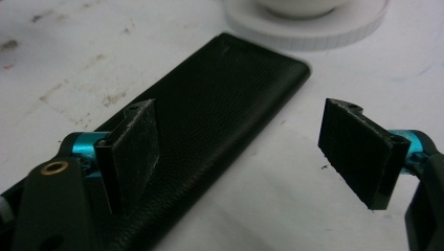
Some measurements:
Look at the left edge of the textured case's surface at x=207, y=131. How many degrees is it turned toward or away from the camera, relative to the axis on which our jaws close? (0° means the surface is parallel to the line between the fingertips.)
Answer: 9 degrees away from the camera.
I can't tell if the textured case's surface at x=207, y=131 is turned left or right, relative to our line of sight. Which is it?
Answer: Left.
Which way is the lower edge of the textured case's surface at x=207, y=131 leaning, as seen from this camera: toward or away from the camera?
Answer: Toward the camera.
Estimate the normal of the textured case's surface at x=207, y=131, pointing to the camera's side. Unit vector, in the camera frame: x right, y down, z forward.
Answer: x=-0.14, y=-0.58, z=-0.80
